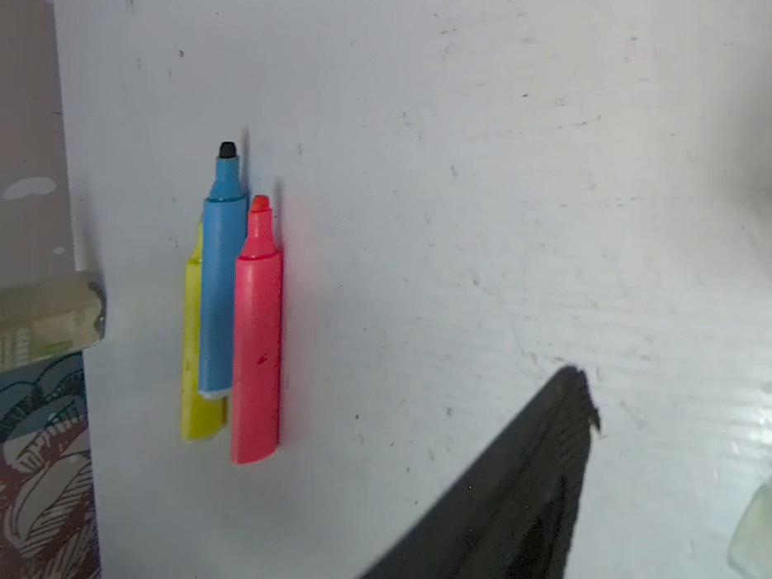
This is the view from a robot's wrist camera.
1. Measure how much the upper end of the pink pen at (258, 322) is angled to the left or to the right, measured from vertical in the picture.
2° right.
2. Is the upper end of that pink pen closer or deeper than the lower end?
Closer.
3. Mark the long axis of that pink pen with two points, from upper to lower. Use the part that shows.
(262, 196) and (252, 462)
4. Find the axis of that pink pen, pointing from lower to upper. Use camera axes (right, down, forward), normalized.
(-0.03, -0.90, -0.44)
